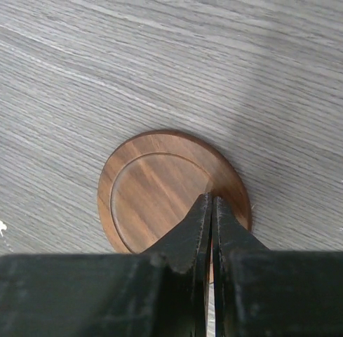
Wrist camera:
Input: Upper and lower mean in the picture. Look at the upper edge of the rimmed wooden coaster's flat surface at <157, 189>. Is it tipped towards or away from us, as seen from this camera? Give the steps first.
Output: Normal (right, down, forward): [-0.42, 0.22, -0.88]
Result: Towards
